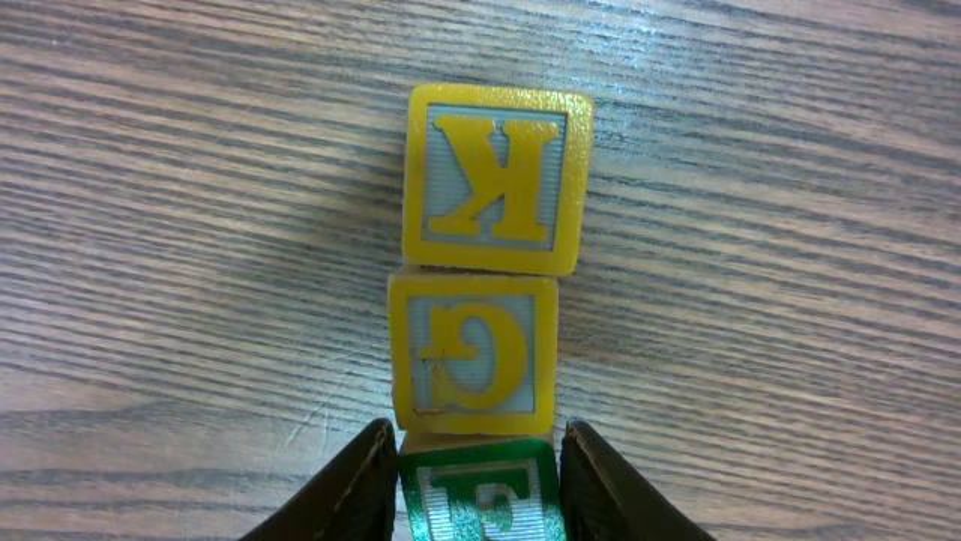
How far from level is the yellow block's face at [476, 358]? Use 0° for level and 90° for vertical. 3 degrees
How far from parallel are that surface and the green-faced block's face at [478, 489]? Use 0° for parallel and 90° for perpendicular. 2 degrees
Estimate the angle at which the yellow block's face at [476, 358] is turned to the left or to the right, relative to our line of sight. 4 degrees left
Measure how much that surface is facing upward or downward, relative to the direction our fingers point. 15 degrees up
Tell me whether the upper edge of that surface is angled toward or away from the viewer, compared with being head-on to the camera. toward
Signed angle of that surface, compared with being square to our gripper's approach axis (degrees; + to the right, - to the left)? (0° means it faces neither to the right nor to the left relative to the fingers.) -4
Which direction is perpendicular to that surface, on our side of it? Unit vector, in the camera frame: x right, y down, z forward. [-0.06, 0.17, -0.98]
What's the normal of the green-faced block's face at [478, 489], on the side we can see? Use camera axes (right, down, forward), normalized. [-0.03, 0.15, -0.99]
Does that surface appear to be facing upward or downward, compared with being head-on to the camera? down
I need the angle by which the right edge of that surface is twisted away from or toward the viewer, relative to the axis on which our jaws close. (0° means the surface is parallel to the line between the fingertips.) 2 degrees toward
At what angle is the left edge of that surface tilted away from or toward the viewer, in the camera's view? 3 degrees away
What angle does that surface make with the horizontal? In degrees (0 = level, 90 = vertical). 4 degrees
